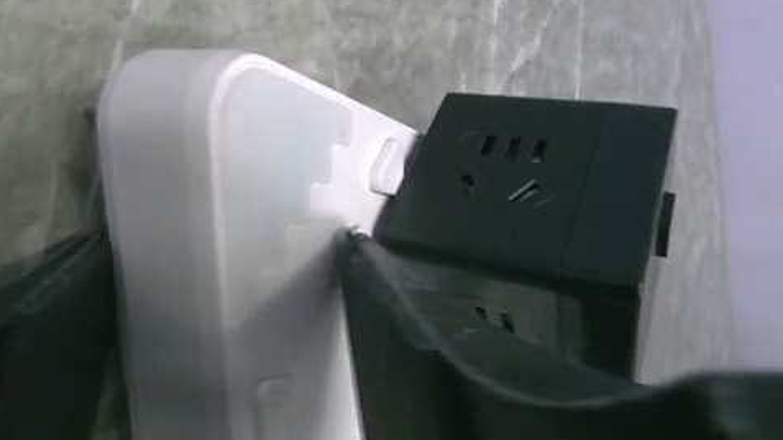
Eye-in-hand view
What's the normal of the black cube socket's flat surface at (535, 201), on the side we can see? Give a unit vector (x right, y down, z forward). x=-0.22, y=-0.60, z=-0.77
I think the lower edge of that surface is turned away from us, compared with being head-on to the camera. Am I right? Nope
